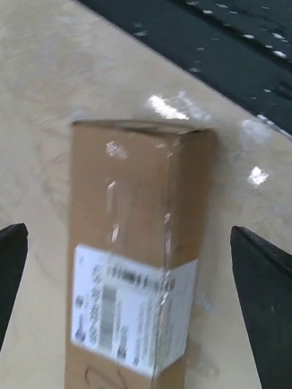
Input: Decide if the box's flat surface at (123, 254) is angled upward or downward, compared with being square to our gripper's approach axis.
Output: up
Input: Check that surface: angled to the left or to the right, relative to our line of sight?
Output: left
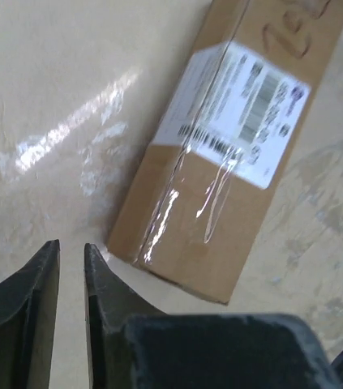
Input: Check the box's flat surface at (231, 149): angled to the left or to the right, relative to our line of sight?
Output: right
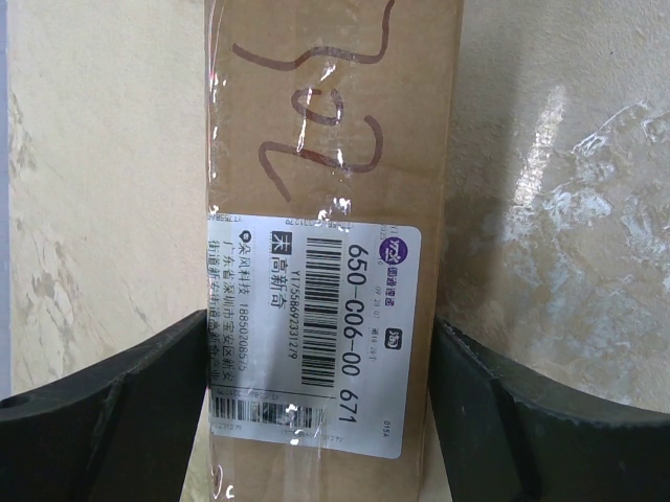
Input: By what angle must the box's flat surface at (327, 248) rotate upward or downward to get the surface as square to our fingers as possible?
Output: turn it down by 38 deg
